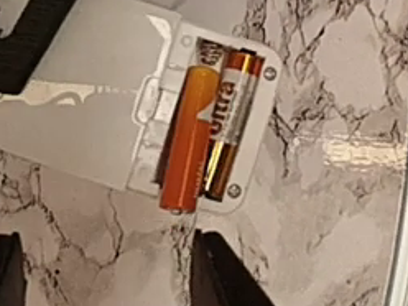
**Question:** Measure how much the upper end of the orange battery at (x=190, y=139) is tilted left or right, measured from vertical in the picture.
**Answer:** 11 deg right

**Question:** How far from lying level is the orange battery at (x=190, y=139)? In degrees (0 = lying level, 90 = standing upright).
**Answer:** 11 deg

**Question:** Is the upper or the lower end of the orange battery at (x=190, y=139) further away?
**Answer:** The upper end

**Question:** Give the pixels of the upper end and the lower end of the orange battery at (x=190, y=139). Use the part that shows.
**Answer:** (x=204, y=66) and (x=175, y=211)

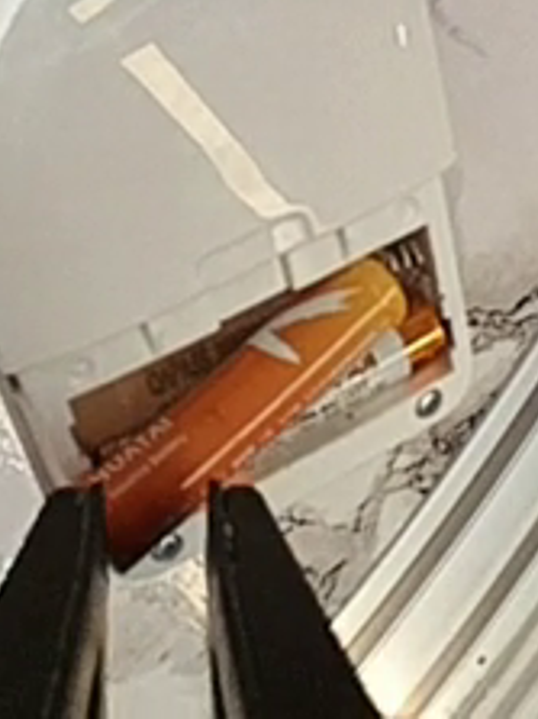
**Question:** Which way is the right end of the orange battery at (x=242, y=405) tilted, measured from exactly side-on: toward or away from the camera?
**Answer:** Away from the camera

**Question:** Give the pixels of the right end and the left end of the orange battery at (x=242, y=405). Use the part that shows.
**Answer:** (x=390, y=271) and (x=88, y=533)

